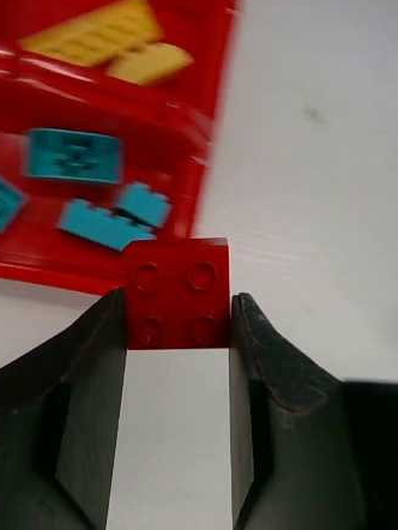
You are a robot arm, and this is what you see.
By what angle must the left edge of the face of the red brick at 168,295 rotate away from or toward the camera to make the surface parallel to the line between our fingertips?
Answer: Turn it toward the camera by 2°.
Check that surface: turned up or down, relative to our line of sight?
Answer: Down.
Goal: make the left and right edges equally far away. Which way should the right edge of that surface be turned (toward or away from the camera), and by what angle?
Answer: Turn it away from the camera by 5°.
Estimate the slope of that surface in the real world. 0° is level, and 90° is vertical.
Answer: 23°.
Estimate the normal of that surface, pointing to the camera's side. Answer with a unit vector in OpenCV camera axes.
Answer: x=-0.02, y=0.09, z=-1.00
